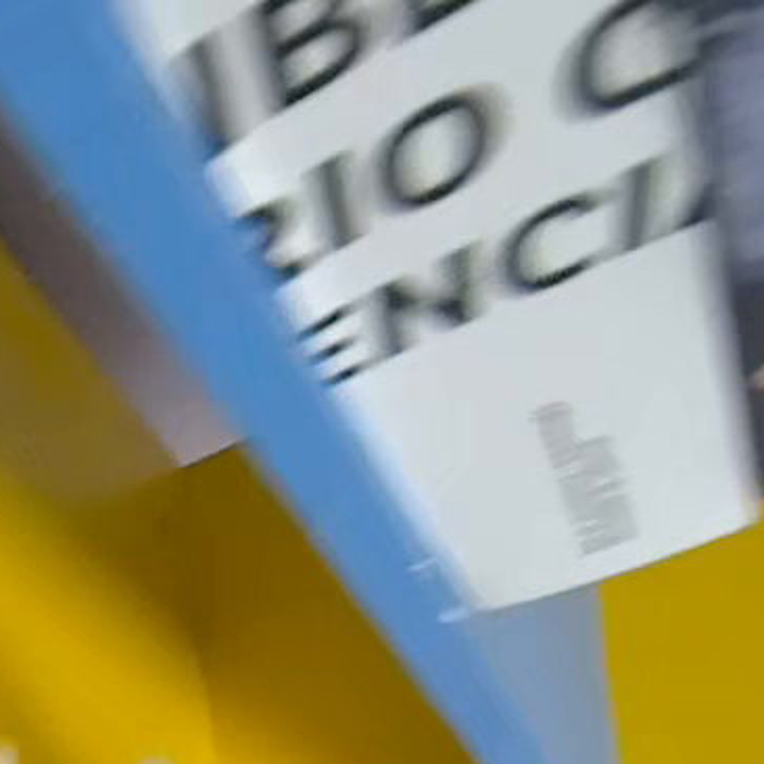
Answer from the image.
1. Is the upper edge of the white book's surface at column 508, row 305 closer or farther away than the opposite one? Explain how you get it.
Normal (right, down, forward): (0.16, 0.85, -0.50)
Result: Closer.
